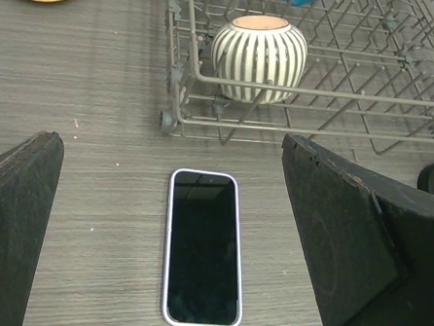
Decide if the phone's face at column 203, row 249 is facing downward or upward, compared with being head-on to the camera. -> upward
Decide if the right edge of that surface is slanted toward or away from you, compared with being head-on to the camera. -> away from me
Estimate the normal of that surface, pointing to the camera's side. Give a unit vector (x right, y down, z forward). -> (0.29, -0.37, -0.89)
